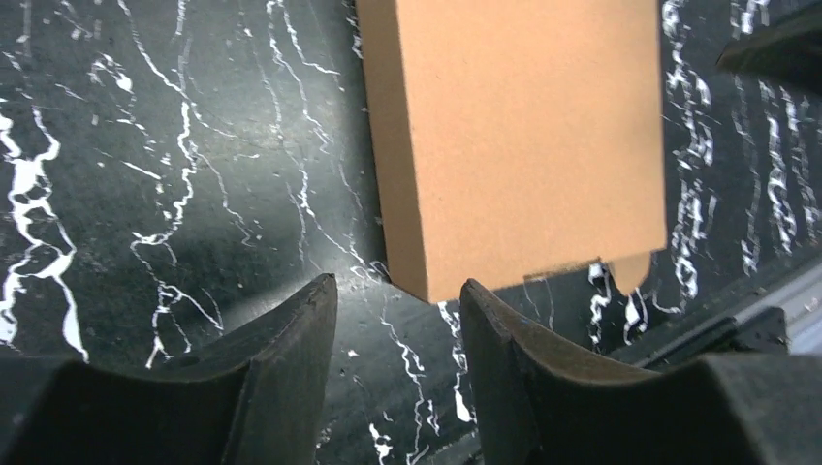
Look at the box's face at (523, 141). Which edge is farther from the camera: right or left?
the right edge
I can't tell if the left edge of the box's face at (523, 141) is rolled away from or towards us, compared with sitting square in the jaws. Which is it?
towards us
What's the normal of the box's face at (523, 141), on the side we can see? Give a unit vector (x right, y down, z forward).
[0.41, 0.04, -0.91]
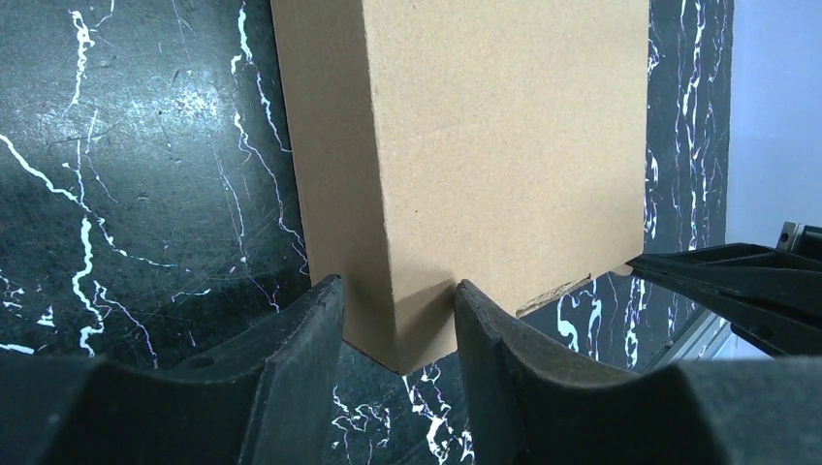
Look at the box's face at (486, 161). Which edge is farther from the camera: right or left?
the right edge
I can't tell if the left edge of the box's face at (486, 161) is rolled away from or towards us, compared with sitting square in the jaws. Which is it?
towards us
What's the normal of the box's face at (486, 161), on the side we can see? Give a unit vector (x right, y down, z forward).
[0.63, 0.10, -0.77]
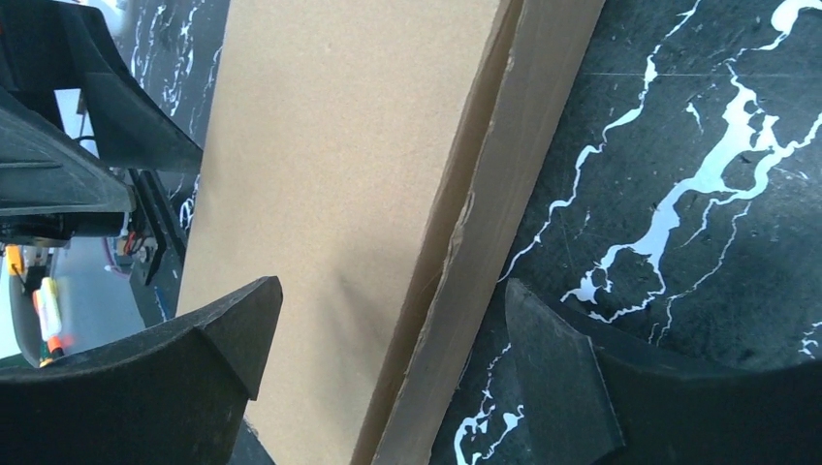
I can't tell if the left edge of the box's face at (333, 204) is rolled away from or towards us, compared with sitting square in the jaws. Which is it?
away from us
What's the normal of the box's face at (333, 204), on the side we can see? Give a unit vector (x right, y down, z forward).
[-0.65, -0.01, -0.76]
